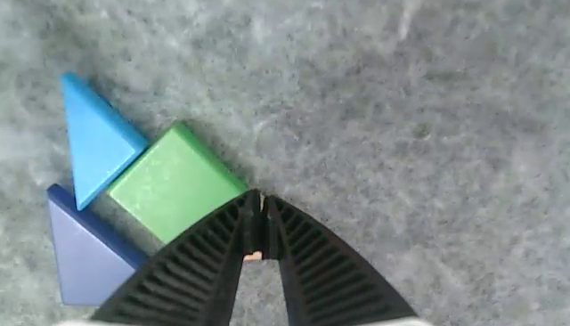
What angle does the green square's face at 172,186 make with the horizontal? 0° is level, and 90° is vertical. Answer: 1°.
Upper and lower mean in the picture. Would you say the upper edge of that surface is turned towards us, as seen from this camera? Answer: Yes.
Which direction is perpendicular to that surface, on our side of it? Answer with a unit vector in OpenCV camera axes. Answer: (0.01, 0.34, -0.94)
